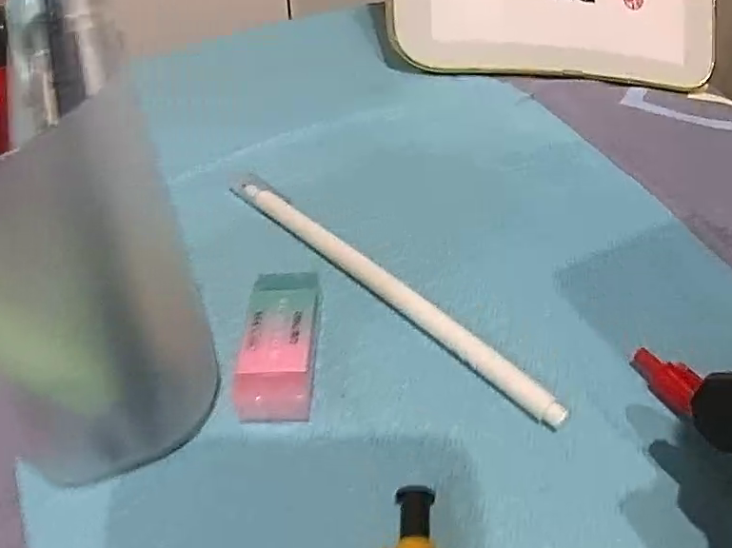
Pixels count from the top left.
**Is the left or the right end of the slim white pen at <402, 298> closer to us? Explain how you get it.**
Ends: left <236, 182>; right <562, 423>
Axis, right to left (right, down, forward): (-0.66, -0.49, 0.57)
Result: the right end

